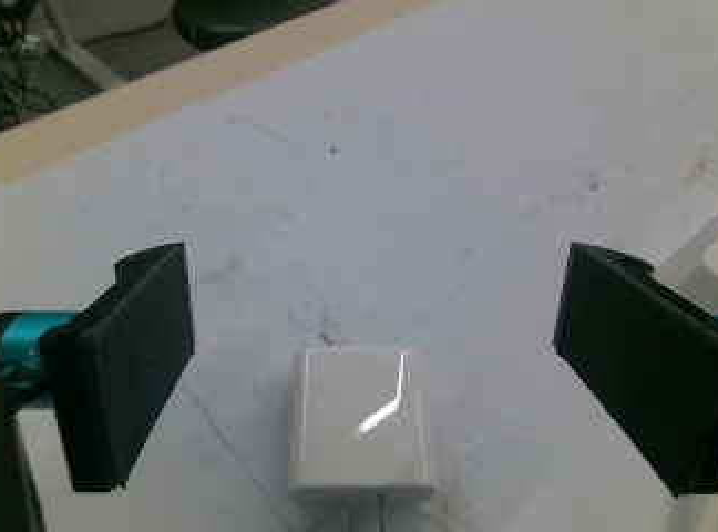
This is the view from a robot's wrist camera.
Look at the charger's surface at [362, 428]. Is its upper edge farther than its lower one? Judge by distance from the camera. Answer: Yes
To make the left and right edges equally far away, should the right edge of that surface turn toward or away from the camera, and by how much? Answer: Turn it 4 degrees toward the camera
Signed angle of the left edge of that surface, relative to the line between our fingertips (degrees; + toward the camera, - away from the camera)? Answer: 1
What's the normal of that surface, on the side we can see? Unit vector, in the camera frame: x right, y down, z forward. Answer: [0.06, -0.60, -0.80]
